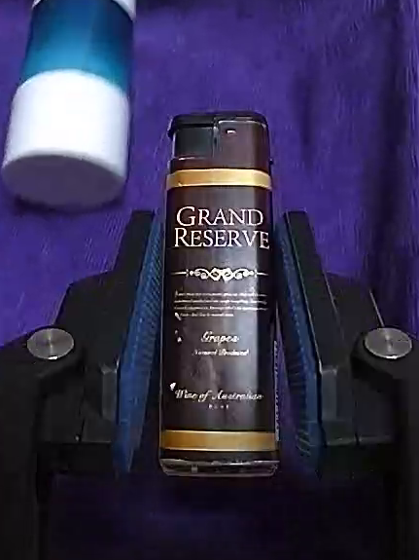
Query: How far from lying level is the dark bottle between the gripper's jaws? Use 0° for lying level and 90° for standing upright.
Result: 4 deg
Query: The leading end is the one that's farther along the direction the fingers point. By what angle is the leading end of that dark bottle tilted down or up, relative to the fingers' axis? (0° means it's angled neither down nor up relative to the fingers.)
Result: Up by 42 deg
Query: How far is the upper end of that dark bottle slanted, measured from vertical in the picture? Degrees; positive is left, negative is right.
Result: -2
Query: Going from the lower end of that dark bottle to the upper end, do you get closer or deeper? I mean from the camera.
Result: Deeper
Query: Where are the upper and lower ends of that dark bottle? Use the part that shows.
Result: <222, 112> and <212, 475>
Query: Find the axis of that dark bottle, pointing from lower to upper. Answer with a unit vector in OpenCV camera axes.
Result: [0.03, -0.97, 0.24]
